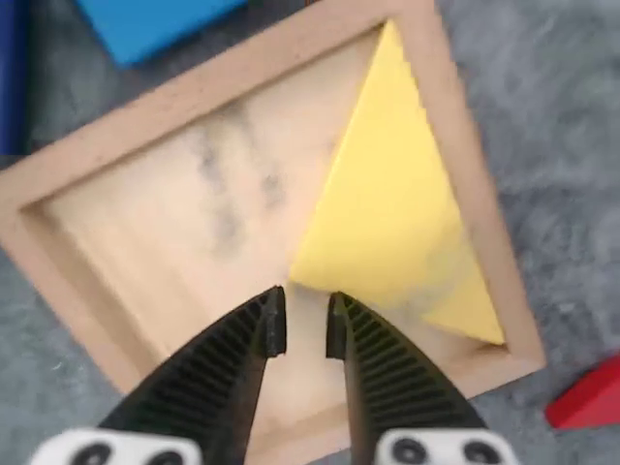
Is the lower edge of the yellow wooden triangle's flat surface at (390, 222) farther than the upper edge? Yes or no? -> yes
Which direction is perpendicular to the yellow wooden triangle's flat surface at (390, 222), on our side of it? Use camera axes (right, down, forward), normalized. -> [0.00, 0.35, -0.94]
